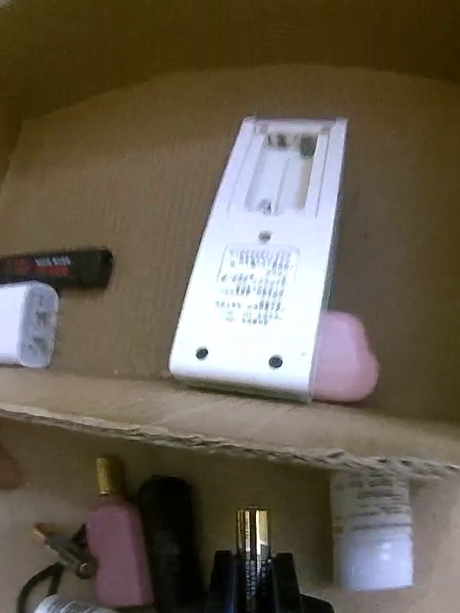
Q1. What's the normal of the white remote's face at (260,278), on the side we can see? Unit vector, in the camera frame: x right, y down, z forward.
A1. [-0.25, -0.45, -0.86]

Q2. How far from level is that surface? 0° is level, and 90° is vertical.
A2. 5 degrees

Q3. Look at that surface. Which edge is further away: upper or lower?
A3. upper

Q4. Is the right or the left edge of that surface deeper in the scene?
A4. left

